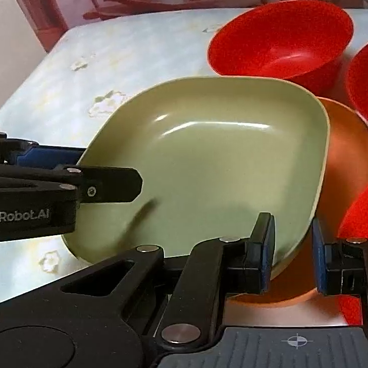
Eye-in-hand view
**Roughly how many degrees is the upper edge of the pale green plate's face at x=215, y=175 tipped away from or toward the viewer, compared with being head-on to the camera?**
away by 35°

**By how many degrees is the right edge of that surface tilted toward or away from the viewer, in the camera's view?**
toward by 22°

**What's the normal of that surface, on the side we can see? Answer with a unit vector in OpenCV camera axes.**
x=-0.38, y=-0.53, z=-0.76

